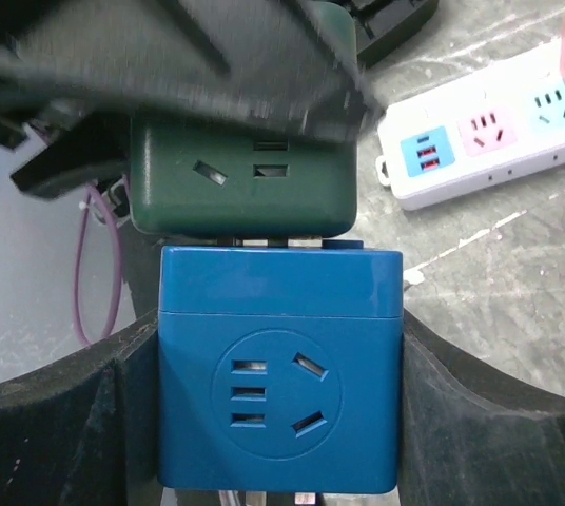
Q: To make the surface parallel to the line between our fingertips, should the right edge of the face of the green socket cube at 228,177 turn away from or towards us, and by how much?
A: turn it away from us by 1 deg
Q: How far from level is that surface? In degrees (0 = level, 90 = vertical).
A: 28 deg
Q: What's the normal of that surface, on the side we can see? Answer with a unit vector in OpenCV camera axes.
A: [-0.06, -0.05, -1.00]
